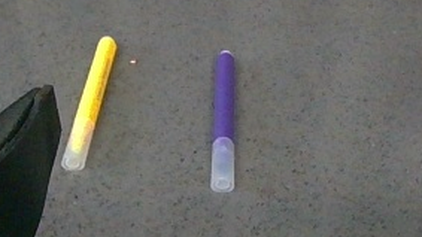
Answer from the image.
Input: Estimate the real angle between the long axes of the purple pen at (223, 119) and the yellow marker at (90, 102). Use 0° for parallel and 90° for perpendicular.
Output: 3°
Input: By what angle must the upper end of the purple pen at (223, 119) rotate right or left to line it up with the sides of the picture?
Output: turn it 1° left
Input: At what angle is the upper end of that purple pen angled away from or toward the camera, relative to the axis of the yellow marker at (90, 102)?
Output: 3° away
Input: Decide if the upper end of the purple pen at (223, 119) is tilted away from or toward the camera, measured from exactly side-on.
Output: away
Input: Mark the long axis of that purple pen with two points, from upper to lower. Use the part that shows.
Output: (225, 51) and (222, 191)
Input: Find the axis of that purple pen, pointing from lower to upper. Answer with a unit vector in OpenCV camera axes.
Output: x=0.03, y=-0.71, z=0.70
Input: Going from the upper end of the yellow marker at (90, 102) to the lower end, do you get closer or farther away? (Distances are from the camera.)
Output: closer
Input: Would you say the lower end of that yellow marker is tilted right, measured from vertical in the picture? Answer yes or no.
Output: no
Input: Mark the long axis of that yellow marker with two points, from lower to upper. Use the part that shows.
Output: (71, 170) and (109, 36)
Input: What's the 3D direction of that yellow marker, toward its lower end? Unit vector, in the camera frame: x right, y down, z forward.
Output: x=-0.05, y=0.74, z=-0.67
